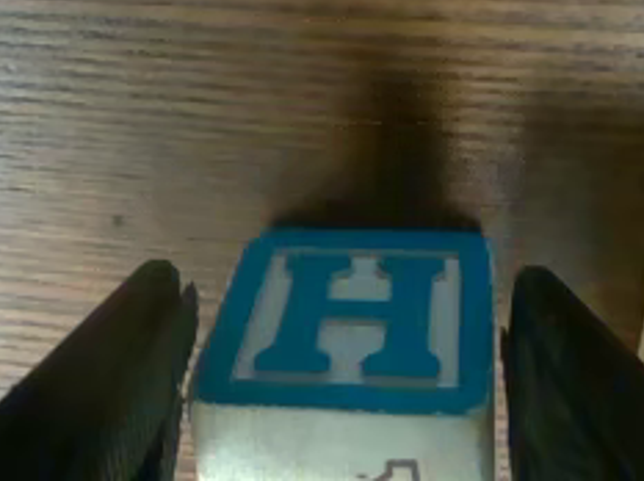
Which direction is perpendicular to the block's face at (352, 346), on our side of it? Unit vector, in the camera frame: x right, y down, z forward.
[-0.05, -0.83, -0.56]
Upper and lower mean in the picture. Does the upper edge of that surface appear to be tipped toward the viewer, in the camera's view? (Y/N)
N
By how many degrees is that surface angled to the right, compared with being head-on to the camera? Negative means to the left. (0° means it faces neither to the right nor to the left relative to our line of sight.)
-3
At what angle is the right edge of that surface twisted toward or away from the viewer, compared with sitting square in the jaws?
2 deg toward.
